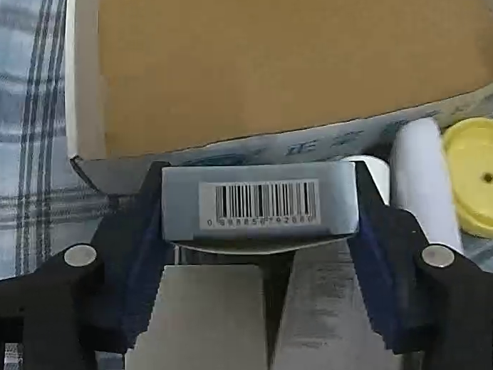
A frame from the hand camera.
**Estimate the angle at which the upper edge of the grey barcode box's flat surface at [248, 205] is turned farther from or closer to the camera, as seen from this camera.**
Farther by 7°

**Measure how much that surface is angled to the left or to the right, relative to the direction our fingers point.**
Right by 6°

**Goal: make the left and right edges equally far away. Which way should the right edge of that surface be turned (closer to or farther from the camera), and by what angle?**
Turn it closer to the camera by 4°

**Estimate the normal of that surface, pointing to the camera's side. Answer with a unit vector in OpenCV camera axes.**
(0.06, -0.16, -0.98)

